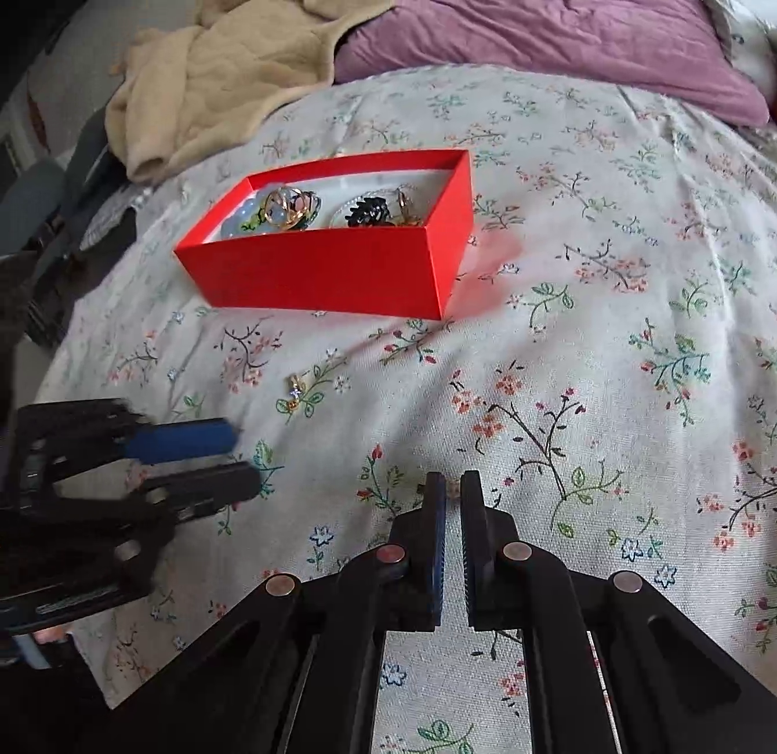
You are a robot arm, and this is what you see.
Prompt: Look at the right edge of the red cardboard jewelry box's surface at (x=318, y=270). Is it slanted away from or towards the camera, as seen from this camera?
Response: Towards the camera.

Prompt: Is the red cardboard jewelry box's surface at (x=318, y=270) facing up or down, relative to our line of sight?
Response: Down.

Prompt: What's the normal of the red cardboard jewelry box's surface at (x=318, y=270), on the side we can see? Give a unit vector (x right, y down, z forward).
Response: x=-0.31, y=0.82, z=-0.49

